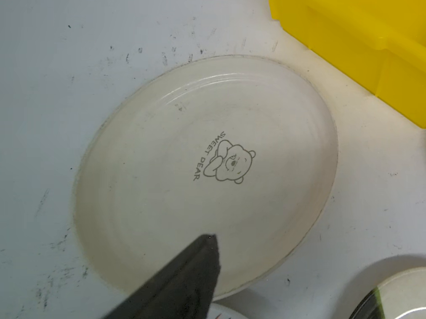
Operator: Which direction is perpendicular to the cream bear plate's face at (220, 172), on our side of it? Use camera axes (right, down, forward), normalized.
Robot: [-0.29, -0.38, -0.88]
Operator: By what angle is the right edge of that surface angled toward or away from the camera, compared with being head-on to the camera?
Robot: toward the camera by 17 degrees
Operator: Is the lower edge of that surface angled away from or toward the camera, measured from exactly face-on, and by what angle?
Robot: toward the camera by 21 degrees
